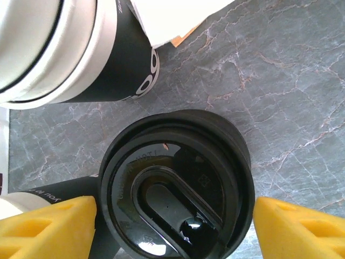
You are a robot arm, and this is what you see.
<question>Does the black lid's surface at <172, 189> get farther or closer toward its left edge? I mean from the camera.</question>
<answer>Farther</answer>
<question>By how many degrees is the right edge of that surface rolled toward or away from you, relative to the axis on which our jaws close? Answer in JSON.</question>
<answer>{"direction": "toward", "degrees": 12}</answer>
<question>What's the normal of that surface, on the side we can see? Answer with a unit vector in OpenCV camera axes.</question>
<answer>x=-0.21, y=0.01, z=-0.98</answer>
